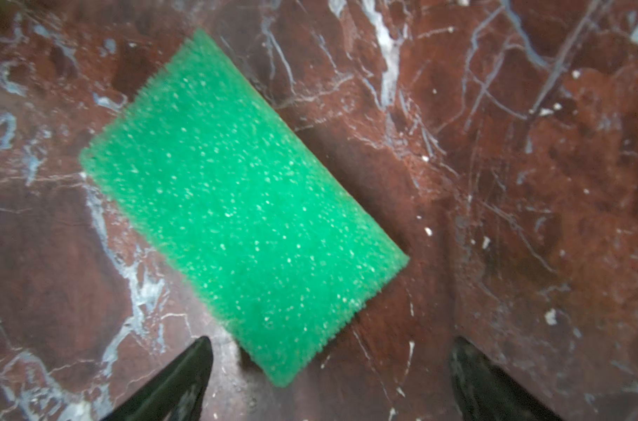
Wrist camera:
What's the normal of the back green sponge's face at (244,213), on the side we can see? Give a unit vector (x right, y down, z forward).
(-0.01, -0.05, -1.00)
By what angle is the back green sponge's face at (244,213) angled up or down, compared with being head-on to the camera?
2 degrees up
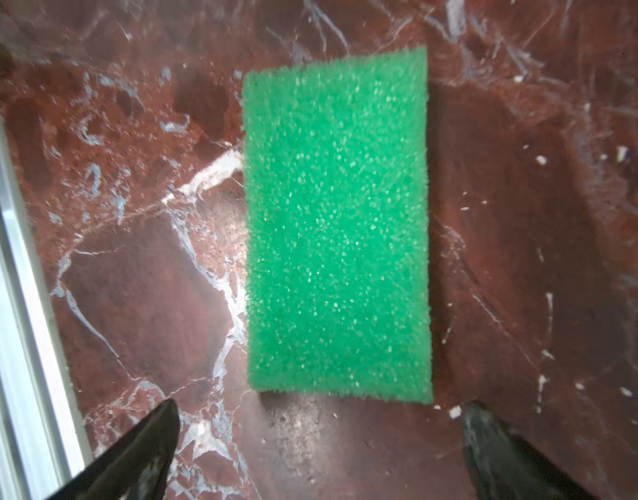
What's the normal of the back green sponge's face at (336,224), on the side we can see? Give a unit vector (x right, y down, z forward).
(-0.21, -0.04, -0.98)
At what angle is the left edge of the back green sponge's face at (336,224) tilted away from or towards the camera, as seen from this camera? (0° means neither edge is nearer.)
9 degrees away from the camera
